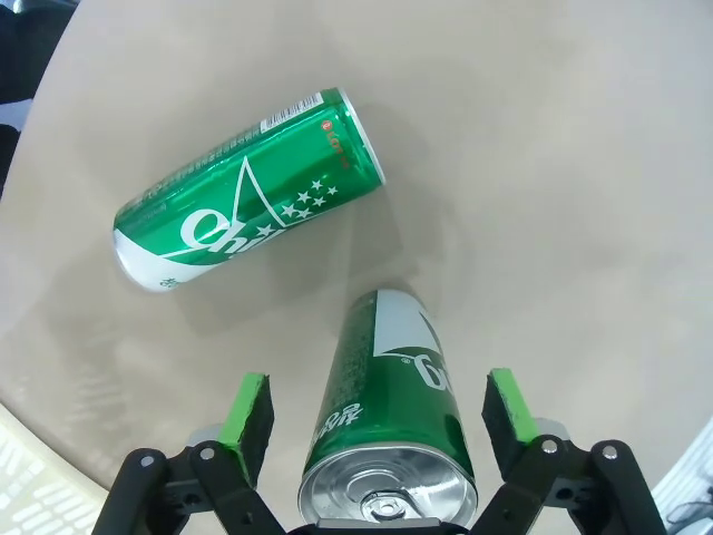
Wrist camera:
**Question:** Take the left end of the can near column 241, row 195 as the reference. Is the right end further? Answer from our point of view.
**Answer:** No.

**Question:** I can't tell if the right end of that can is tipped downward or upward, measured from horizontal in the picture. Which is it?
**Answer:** Upward.

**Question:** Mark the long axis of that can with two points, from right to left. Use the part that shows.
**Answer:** column 364, row 131 and column 123, row 268

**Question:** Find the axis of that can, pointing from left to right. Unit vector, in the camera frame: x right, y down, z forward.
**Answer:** x=0.90, y=-0.42, z=-0.13

